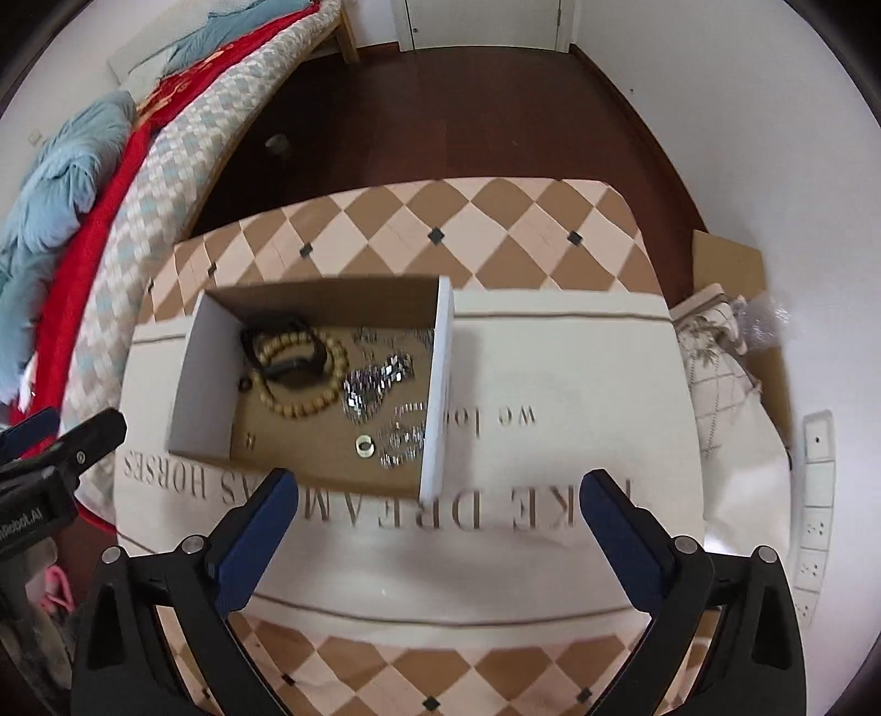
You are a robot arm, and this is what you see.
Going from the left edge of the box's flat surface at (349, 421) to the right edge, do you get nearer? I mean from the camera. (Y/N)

Y

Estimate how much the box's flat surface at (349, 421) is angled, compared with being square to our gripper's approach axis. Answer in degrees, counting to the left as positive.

5

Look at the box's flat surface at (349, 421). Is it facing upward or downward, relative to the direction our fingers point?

Upward.

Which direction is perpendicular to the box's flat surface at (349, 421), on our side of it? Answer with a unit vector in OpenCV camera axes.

x=-0.07, y=-0.31, z=-0.95

